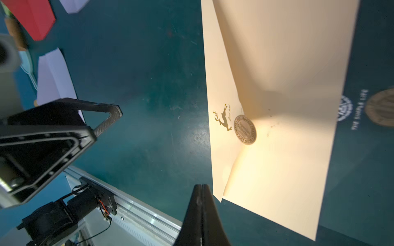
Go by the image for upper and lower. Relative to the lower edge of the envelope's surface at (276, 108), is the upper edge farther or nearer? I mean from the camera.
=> Nearer.
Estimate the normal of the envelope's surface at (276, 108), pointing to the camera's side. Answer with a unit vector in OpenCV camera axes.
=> (-0.50, 0.33, -0.80)
